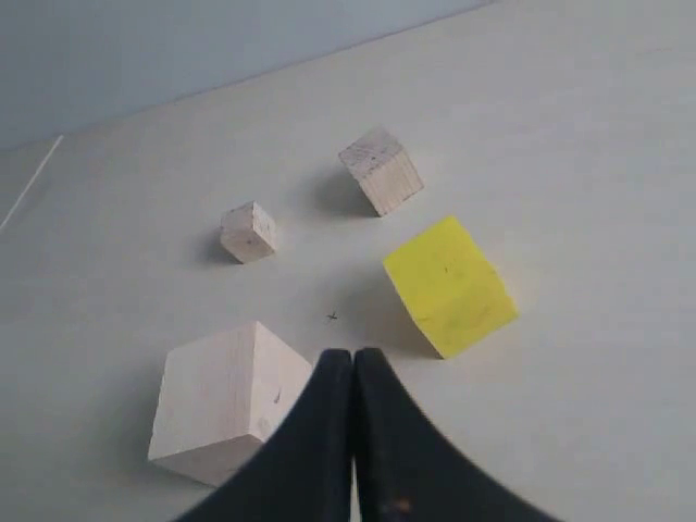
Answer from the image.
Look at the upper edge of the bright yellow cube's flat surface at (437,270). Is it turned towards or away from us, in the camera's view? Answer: Away.
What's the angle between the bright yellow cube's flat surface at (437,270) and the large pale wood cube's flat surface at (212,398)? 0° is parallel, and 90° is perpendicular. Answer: 3°.
